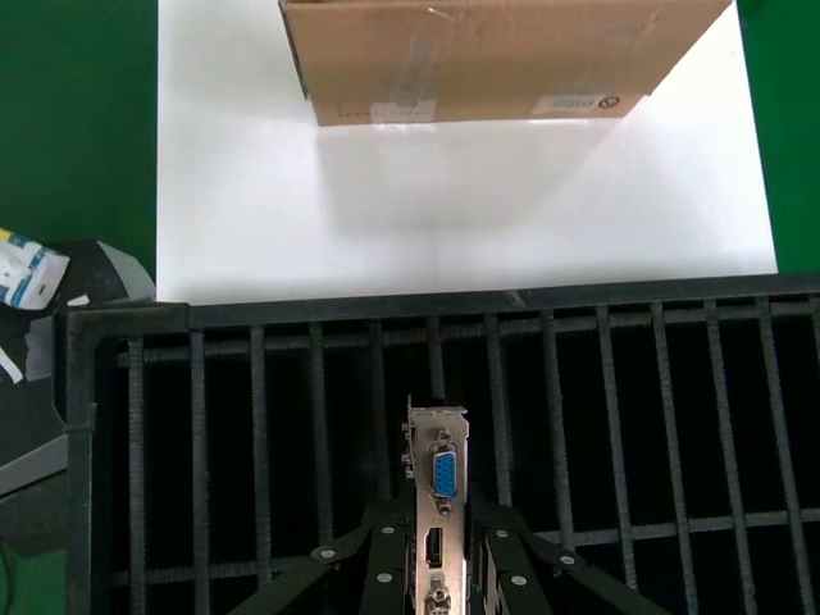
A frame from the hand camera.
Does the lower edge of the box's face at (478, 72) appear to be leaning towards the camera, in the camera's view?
no

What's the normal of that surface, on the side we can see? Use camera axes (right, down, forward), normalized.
x=0.06, y=0.99, z=-0.11

